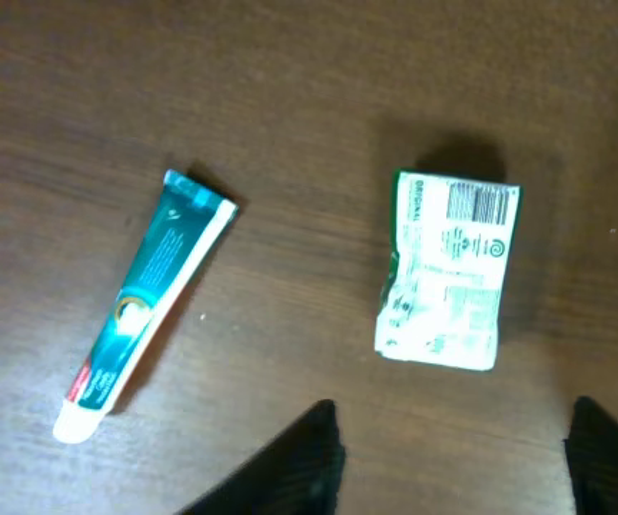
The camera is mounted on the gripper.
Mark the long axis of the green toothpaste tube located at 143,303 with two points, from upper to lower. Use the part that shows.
207,187 and 64,442
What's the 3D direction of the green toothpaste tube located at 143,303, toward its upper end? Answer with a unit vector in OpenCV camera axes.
x=0.48, y=-0.86, z=-0.20
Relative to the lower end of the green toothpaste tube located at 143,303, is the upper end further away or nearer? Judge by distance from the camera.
nearer
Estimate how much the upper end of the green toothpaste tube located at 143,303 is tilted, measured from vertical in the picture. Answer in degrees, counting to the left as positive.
-29
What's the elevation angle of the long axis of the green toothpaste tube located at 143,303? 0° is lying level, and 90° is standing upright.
6°
